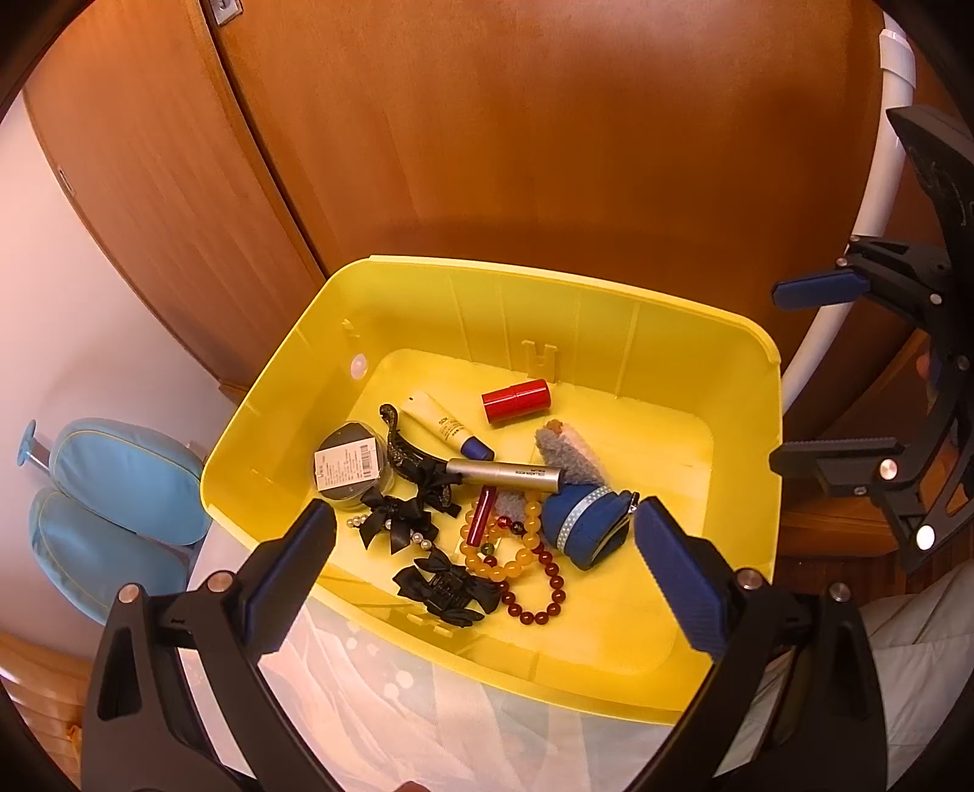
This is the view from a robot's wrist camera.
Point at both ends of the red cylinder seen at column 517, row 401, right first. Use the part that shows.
column 549, row 391 and column 485, row 411

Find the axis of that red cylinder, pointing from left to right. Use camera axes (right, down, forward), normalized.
x=0.96, y=-0.29, z=0.01

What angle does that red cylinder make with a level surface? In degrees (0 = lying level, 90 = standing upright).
0°.

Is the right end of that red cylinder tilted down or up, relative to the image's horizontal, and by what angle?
Up by 17°.

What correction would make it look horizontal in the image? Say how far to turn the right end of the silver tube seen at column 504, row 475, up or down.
Turn it up by 8°.

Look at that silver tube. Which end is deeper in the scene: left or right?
The left end.

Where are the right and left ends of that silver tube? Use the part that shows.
column 563, row 482 and column 446, row 466

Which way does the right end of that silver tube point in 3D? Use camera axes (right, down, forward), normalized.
x=0.89, y=0.03, z=-0.46

